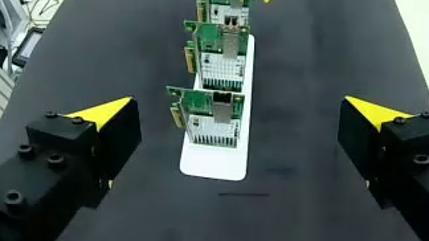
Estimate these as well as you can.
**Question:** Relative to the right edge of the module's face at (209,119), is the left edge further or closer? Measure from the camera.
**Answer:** Further.

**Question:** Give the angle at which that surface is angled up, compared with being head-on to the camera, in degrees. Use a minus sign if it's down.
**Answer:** -66

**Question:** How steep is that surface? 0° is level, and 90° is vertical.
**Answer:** 88°.

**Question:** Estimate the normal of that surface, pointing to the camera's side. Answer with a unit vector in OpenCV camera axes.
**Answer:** [-0.11, 0.91, -0.40]

